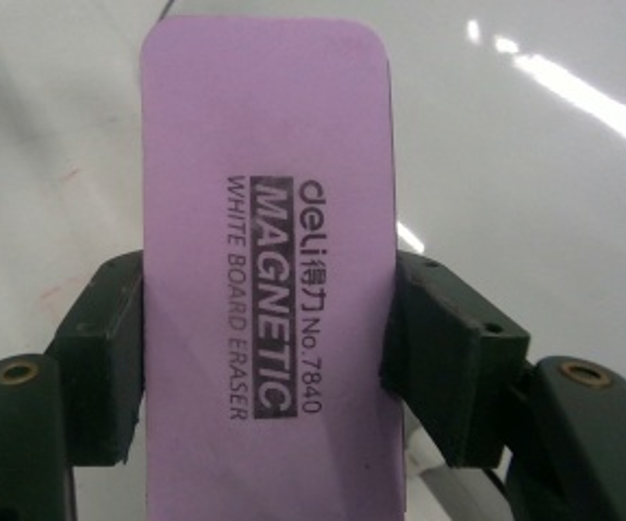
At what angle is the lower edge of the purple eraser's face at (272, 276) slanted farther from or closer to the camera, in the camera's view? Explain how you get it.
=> Normal (right, down, forward): x=0.22, y=-0.04, z=-0.97
Result: 0 degrees
